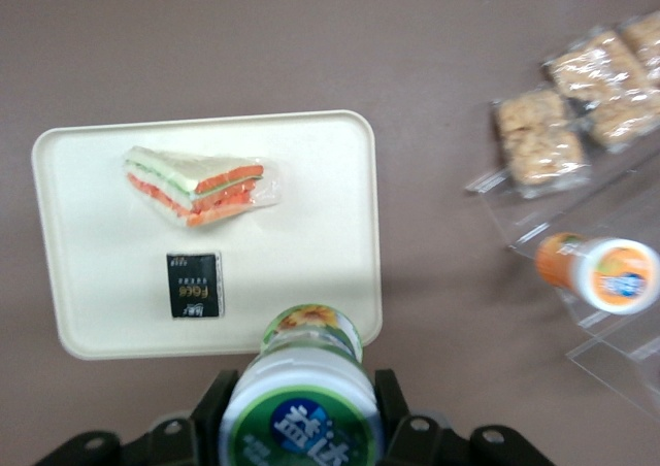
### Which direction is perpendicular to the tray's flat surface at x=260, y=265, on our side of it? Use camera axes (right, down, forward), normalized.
x=-0.03, y=0.08, z=-1.00

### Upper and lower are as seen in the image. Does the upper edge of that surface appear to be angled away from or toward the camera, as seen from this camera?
toward

